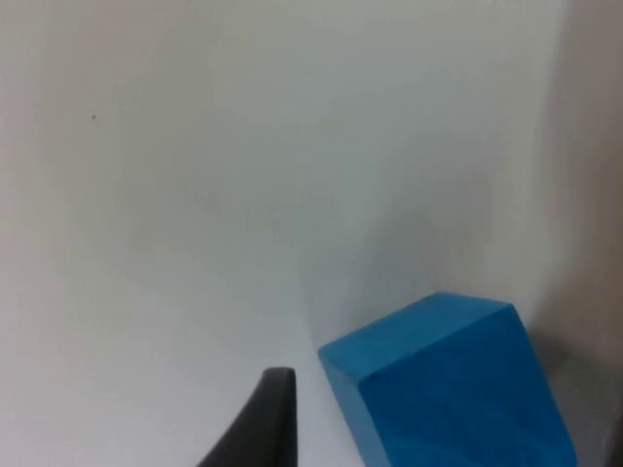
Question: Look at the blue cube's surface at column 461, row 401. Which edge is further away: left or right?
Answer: Right

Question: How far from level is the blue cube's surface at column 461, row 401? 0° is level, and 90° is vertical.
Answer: 0 degrees

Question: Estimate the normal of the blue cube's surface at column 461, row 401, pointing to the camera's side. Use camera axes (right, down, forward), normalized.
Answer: x=0.18, y=-0.05, z=-0.98

